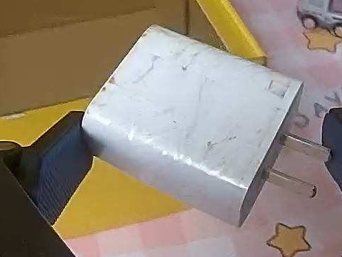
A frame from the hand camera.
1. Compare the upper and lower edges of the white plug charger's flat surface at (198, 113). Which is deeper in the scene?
the upper edge
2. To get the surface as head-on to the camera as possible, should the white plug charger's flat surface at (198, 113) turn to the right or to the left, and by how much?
turn it 4 degrees to the right
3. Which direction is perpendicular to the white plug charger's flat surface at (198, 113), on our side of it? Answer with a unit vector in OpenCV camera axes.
x=-0.09, y=-0.50, z=-0.86
